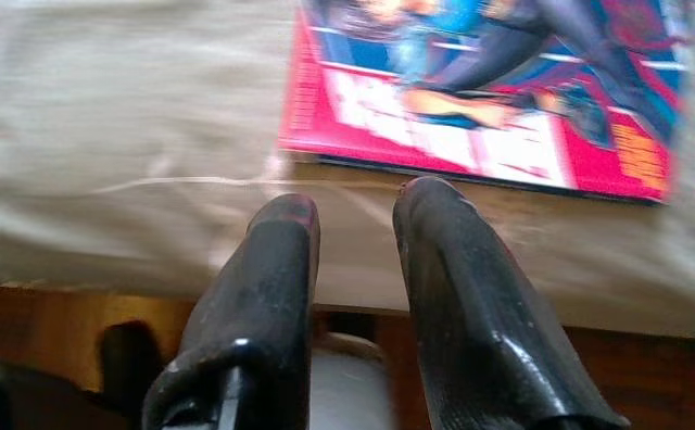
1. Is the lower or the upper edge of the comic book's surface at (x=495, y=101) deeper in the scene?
The upper edge.
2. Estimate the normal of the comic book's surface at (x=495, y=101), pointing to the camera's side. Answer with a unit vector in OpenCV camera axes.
(-0.04, -0.10, -0.99)
